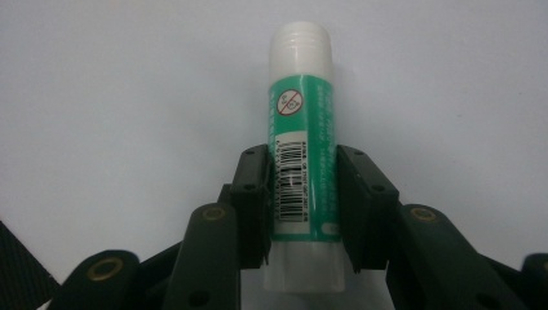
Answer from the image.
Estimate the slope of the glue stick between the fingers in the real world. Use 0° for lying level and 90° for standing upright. 1 degree.
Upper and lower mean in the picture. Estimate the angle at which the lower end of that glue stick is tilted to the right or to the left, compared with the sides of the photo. Right by 2 degrees.
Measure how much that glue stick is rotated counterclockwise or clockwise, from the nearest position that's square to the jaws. 0 degrees.
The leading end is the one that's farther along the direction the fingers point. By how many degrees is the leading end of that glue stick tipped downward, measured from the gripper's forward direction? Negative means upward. -54
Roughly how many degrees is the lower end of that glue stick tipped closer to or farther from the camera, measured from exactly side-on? Closer by 22 degrees.
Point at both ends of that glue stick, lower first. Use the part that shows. 308,292 and 300,22
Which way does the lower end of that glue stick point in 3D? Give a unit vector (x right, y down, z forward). (-0.01, 0.95, -0.31)
